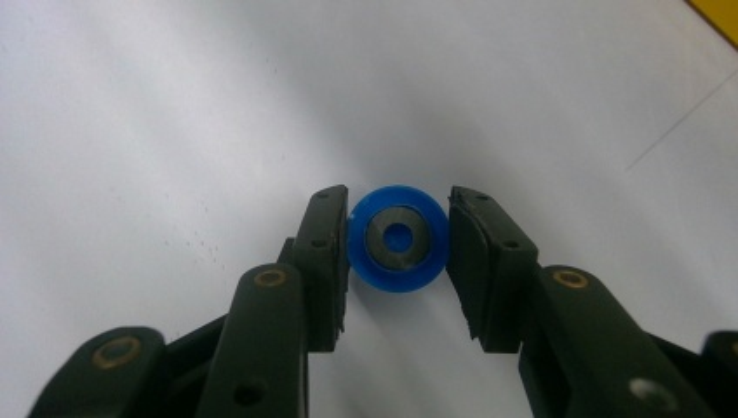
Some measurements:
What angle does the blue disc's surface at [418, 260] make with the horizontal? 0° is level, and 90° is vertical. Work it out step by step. Normal (right, down, forward): (0.05, 0.00, -1.00)
Up: (0.07, -0.15, -0.99)
Result: 8 deg
